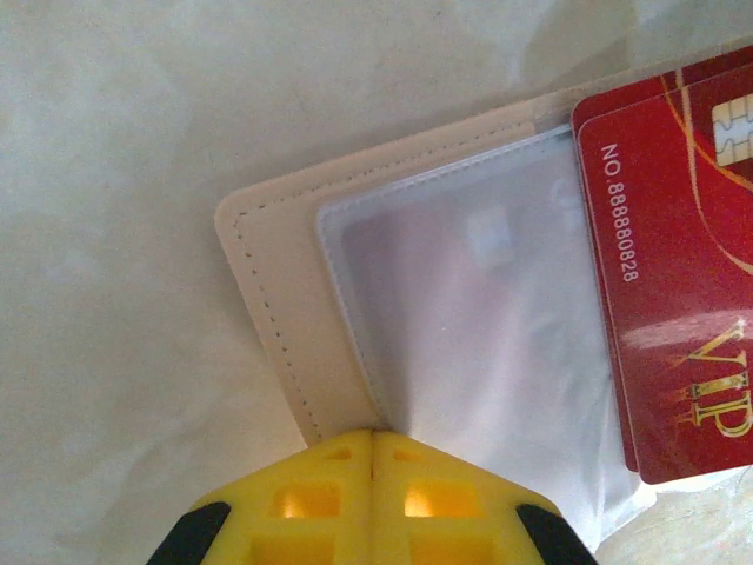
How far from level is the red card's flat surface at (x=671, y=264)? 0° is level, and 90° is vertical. 19°
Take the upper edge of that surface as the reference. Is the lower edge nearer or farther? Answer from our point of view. farther
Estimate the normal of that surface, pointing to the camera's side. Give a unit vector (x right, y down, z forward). (-0.05, 0.30, -0.95)
